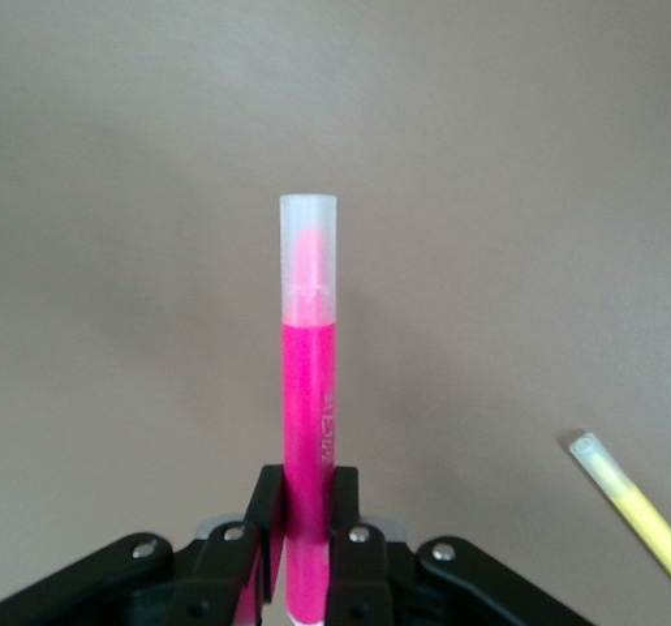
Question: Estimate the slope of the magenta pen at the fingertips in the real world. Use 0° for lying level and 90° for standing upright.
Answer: 5°

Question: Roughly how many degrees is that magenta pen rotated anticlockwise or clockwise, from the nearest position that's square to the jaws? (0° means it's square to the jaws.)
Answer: 1° clockwise

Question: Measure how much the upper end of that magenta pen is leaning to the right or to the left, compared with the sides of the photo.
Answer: 0°

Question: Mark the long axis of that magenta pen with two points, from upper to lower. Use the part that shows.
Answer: x=307, y=194 and x=310, y=625

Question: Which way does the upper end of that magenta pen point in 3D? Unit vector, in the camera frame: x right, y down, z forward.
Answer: [0.00, -1.00, -0.05]

